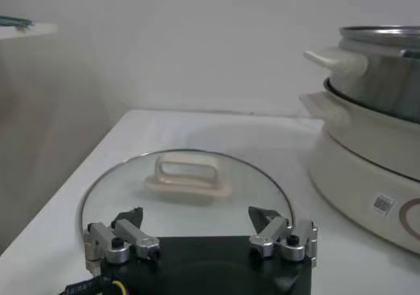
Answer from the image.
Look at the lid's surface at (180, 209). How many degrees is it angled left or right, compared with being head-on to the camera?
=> 0°
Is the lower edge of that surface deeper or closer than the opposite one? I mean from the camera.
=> closer
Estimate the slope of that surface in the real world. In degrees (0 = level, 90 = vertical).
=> 2°
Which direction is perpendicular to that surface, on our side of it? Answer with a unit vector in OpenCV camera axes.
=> [0.06, -0.87, -0.49]
